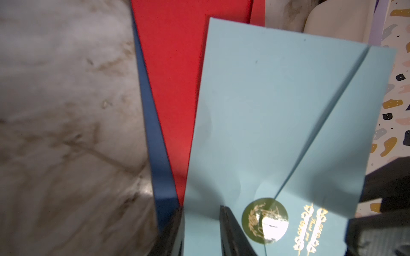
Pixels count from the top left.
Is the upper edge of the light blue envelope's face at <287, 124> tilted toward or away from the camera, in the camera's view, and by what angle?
6 deg toward
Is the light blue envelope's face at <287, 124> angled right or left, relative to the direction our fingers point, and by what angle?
4 deg left
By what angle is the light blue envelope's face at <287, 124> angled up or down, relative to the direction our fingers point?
19 deg up
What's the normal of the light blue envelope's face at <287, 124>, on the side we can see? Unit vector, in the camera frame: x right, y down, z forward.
x=-0.05, y=0.10, z=-0.99
